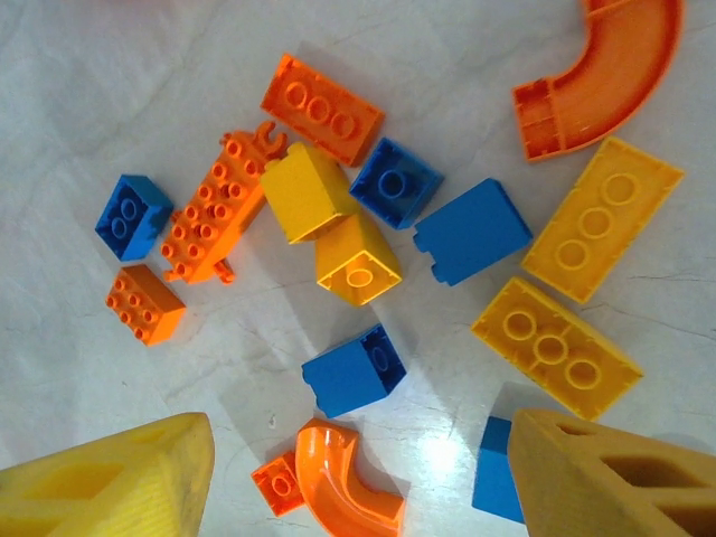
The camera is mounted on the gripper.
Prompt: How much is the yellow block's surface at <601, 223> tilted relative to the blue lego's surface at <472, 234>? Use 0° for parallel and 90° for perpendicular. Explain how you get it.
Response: Normal (right, down, forward): [-0.42, 0.12, -0.90]
Other normal: [-0.39, 0.15, -0.91]
Result: 3°

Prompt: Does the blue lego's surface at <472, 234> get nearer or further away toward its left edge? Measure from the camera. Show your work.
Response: Normal (right, down, forward): [-0.39, 0.15, -0.91]
Result: further away

